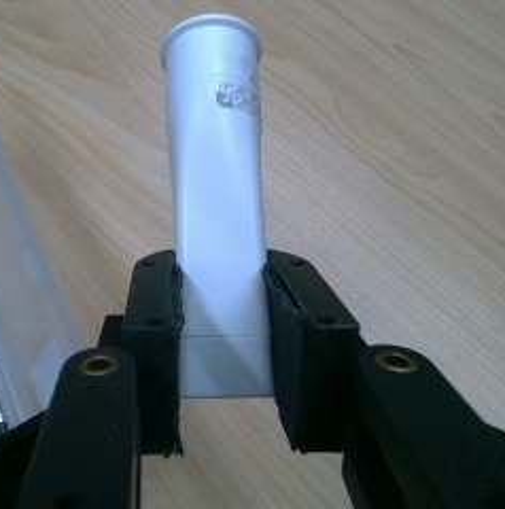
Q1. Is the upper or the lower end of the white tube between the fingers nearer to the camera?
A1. Lower

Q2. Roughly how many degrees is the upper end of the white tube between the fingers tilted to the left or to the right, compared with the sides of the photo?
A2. 4 deg left

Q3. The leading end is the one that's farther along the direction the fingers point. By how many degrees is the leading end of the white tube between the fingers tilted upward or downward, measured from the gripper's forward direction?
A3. 62 deg up

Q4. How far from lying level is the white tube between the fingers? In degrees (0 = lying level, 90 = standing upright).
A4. 14 deg

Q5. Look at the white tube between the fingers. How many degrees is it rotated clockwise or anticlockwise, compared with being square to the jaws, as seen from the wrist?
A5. 3 deg anticlockwise

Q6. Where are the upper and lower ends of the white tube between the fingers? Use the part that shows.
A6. 206,15 and 231,396

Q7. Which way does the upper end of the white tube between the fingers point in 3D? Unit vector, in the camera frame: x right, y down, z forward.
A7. [-0.08, -0.98, 0.17]

